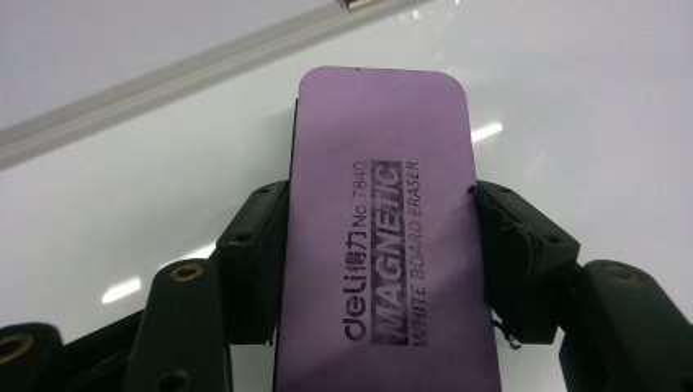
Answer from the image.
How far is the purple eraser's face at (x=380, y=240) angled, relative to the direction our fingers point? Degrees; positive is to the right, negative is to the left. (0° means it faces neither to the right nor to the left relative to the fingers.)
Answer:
3
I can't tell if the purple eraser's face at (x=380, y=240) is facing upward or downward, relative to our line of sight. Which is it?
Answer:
Up.
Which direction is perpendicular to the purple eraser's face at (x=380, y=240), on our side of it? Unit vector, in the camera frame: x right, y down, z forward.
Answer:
x=0.05, y=-0.36, z=-0.93
